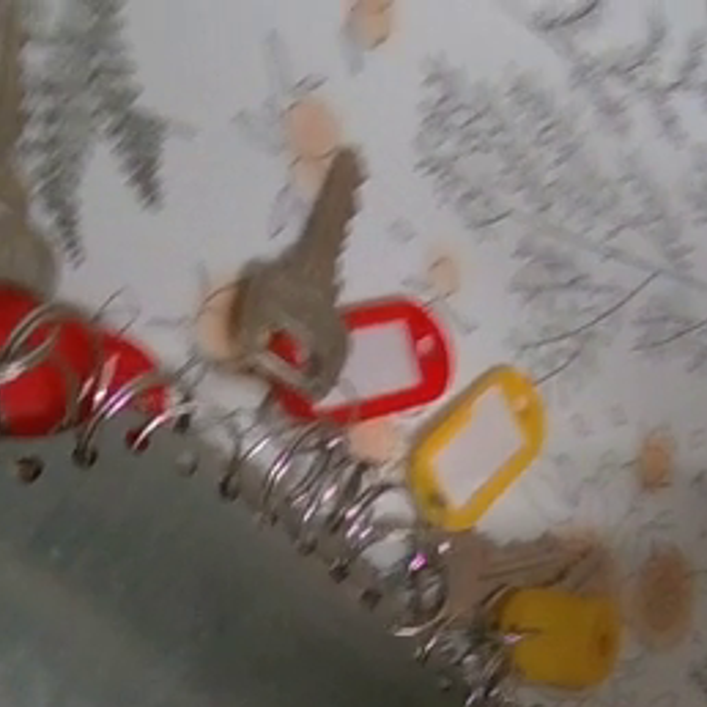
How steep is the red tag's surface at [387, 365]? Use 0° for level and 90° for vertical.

2°

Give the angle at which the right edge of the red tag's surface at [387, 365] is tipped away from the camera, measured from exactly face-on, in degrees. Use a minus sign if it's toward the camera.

41

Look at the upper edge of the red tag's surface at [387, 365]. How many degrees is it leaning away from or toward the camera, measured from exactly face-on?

10° away from the camera

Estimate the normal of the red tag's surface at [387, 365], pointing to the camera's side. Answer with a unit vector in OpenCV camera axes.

[0.63, -0.15, -0.76]

